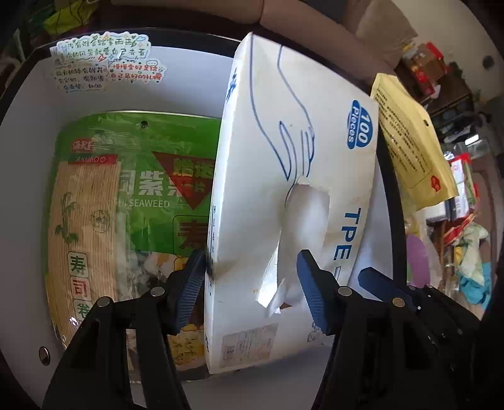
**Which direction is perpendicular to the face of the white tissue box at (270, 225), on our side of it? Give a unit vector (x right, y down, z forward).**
(0.37, 0.15, -0.91)

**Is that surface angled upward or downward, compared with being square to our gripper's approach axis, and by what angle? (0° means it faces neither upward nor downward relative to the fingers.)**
7 deg up

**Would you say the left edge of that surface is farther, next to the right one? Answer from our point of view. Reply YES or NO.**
NO

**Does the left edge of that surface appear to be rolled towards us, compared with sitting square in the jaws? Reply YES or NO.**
YES

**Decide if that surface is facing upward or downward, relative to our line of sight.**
down

